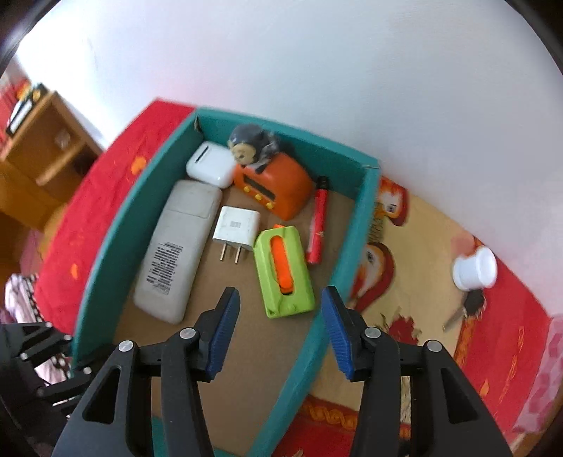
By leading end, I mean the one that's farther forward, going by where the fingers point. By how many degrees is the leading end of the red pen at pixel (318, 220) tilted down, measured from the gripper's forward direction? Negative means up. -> -58
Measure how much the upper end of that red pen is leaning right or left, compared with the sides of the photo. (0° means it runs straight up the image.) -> 7° right
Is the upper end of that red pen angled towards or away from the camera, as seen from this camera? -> Away from the camera
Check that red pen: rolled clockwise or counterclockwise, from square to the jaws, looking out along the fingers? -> Clockwise
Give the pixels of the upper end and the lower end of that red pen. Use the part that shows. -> (324, 176) and (312, 264)
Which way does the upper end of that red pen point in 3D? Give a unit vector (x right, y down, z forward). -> (0.18, -0.93, 0.33)
